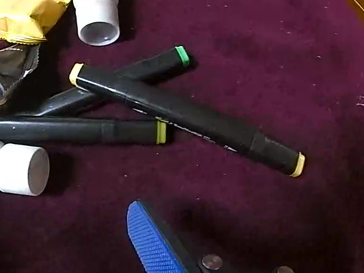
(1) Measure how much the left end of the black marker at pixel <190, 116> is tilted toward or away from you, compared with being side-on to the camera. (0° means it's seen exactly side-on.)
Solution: Toward by 1 degree.
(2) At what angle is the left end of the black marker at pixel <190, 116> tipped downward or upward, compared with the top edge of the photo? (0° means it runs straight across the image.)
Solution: Up by 23 degrees.
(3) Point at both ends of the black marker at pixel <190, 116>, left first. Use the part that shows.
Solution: <71, 70> and <302, 170>
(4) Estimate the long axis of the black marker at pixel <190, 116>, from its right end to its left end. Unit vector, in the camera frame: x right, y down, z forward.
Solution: x=-0.92, y=-0.39, z=-0.01
